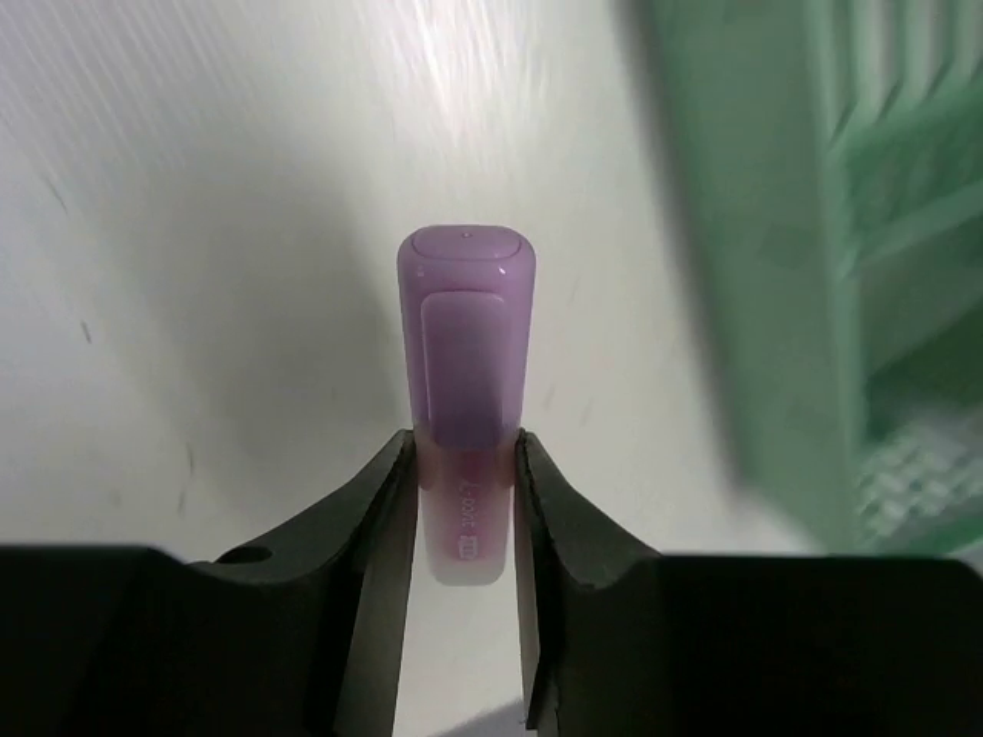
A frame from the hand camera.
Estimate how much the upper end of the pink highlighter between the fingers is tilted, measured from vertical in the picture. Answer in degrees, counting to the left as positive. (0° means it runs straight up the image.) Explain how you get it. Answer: Ends: upper (463, 225); lower (465, 584)
Result: 0
